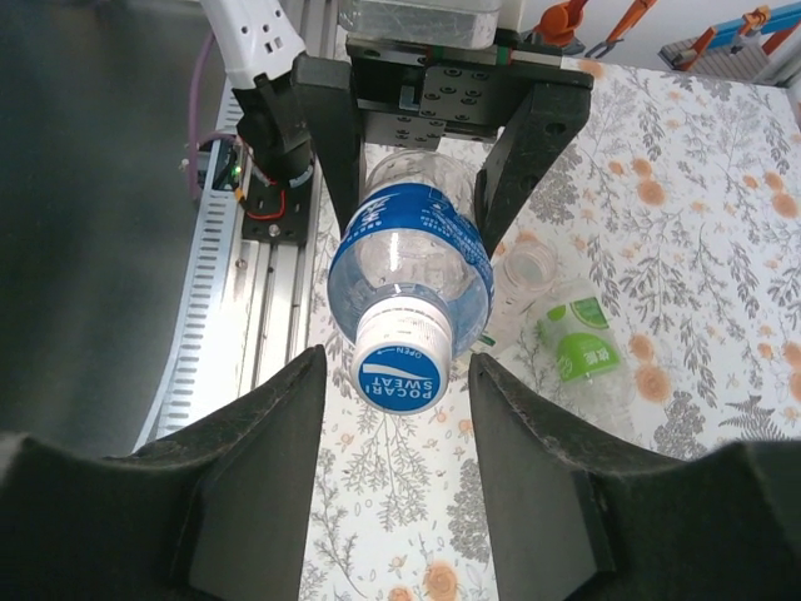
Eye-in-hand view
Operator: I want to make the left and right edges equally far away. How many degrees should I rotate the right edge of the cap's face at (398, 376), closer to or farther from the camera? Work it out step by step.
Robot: Normal (right, down, forward): [-0.08, 0.45, -0.89]
Result: Turn it 6 degrees farther from the camera
